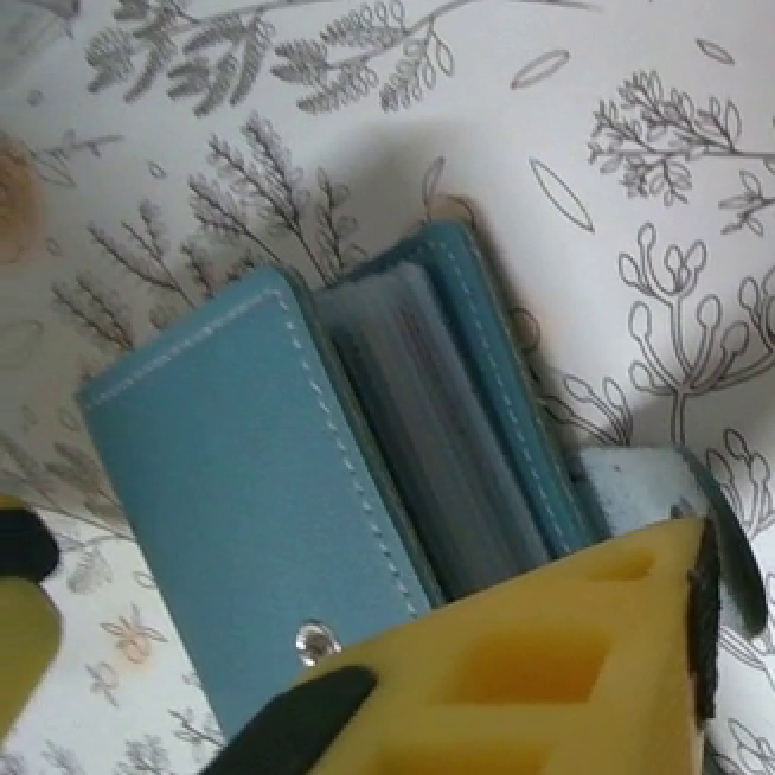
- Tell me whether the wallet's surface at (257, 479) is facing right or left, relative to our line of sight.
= Left.
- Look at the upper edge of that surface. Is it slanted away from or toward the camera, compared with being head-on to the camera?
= Toward.
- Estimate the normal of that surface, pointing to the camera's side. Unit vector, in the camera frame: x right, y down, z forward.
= [-0.70, 0.31, -0.64]
